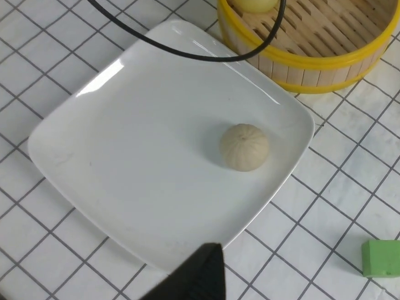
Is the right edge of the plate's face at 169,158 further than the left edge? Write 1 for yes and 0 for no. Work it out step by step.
Normal (right, down, forward): x=-0.14, y=-0.38, z=-0.92
Result: 0
